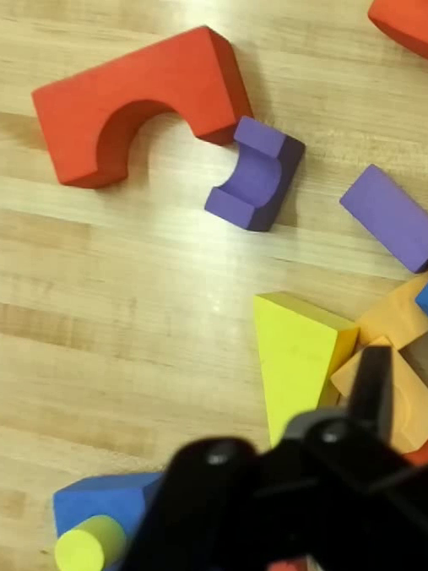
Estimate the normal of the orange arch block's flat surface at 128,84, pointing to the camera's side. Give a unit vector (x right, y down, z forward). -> x=-0.49, y=0.08, z=-0.87
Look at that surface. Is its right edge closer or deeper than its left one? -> Closer
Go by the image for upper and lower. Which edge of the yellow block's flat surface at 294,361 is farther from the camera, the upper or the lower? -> Lower
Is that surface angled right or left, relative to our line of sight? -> Left
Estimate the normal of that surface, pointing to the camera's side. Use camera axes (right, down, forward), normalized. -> x=-0.58, y=0.09, z=-0.81
